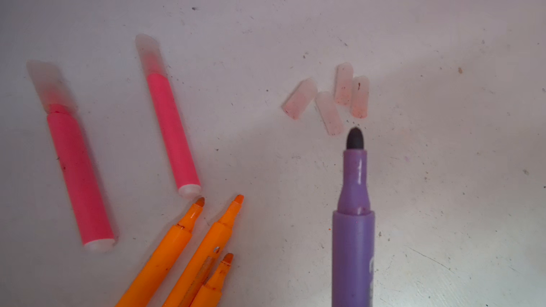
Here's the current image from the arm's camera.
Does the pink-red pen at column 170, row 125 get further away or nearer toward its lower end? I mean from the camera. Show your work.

Ends: lower column 191, row 198; upper column 143, row 34
Axis, upper to lower (right, down, forward): [0.30, 0.84, -0.45]
Result: nearer

